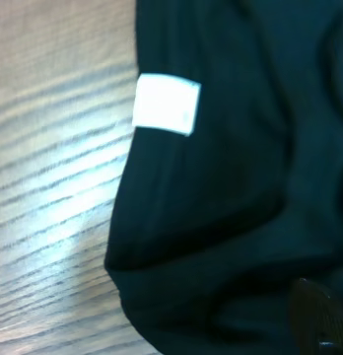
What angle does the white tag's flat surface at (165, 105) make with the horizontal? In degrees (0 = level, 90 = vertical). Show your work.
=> Normal (right, down, forward): (0.09, -0.01, -1.00)
Up: (0.05, -0.02, -1.00)
Result: 2 degrees
